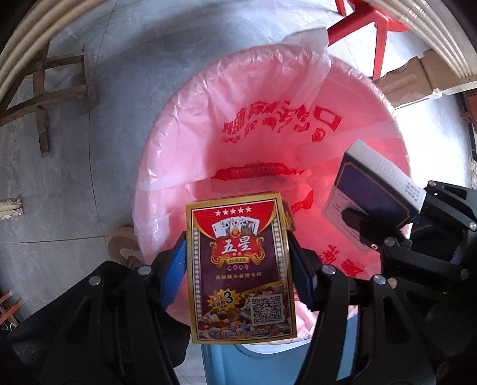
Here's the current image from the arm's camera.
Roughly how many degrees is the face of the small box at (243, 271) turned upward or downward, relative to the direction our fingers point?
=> upward by 41 degrees
